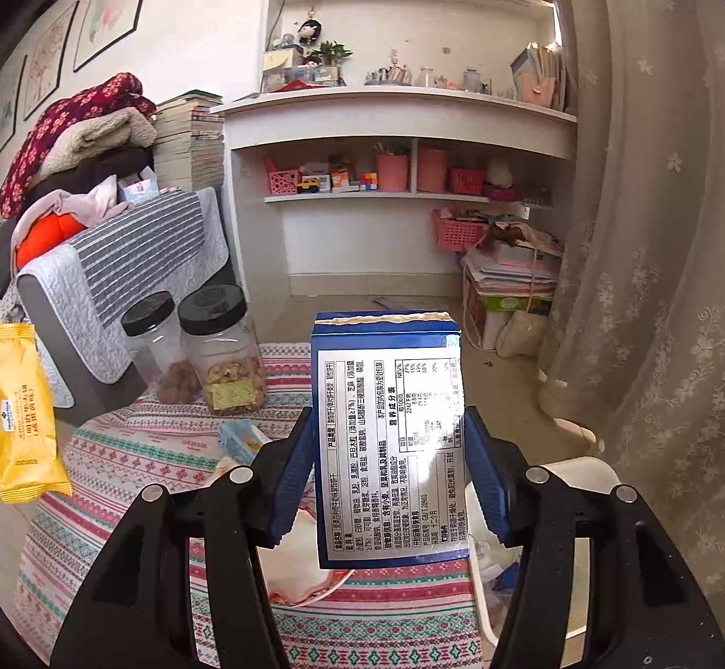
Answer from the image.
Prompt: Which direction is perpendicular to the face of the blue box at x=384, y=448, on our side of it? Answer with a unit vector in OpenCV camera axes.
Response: (0.01, -0.28, -0.96)

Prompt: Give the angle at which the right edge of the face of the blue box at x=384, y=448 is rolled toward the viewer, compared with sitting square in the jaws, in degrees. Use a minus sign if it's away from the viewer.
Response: -5

